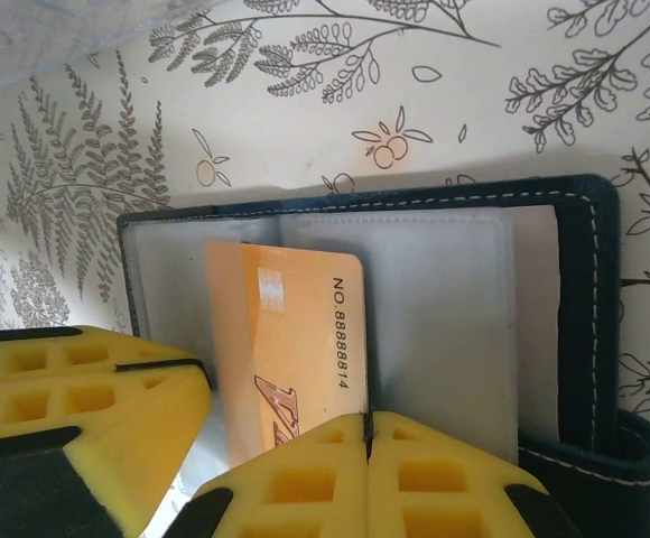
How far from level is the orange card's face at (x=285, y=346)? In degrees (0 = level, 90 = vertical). 3 degrees.
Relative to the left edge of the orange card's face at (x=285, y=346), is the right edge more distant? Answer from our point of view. No.
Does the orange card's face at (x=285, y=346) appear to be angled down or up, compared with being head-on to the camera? Down.
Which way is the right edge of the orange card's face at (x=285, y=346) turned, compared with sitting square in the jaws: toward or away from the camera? Toward.
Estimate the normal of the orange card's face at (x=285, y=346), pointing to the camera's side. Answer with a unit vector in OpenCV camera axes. x=-0.67, y=0.20, z=-0.72
